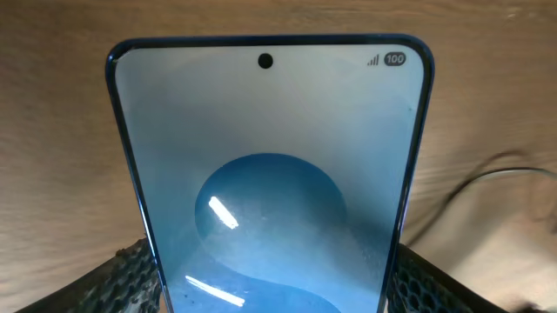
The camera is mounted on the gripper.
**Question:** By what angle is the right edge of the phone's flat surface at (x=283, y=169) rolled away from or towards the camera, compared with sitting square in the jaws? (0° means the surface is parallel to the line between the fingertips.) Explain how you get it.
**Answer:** Normal (right, down, forward): [-0.02, 0.42, -0.91]
Line between the fingertips: [1.00, 0.01, 0.00]
Result: 1° towards

